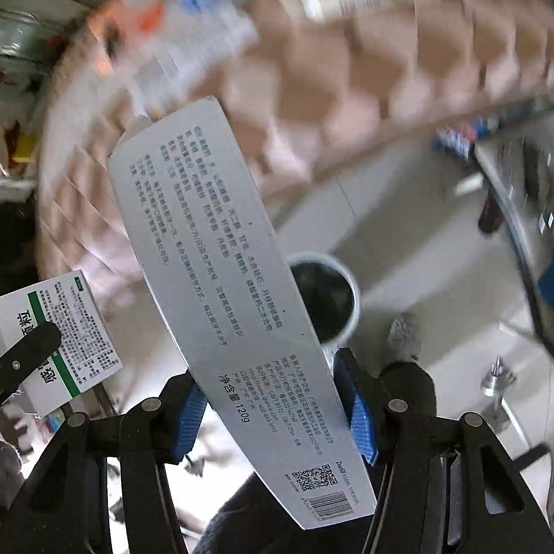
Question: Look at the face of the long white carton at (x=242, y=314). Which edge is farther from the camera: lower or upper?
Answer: Lower

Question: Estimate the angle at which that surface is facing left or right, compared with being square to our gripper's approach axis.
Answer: Left by 2°

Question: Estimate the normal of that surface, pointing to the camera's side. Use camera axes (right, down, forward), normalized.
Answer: x=-0.02, y=0.13, z=-0.99

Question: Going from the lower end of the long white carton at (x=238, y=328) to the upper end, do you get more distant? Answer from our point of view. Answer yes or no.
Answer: No

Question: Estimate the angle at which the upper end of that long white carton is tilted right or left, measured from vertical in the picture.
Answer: Left by 25°

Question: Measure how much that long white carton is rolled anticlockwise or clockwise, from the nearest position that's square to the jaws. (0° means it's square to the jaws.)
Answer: Anticlockwise by 23°

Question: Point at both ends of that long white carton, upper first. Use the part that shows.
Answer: (x=153, y=116) and (x=346, y=527)

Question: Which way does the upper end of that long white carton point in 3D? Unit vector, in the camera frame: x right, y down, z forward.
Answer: x=-0.38, y=-0.92, z=-0.12

